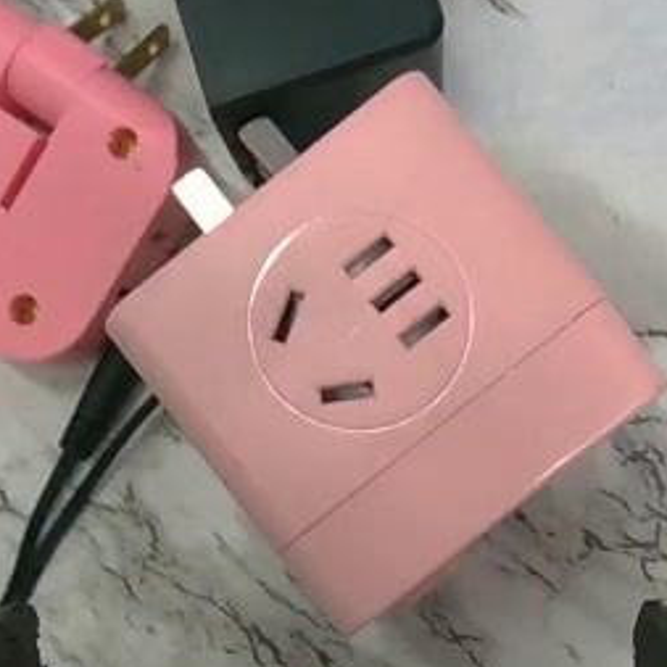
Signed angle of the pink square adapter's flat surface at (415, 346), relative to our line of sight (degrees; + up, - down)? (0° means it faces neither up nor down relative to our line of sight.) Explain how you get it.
Normal (right, down, forward): (-0.12, -0.17, -0.98)
Result: 9

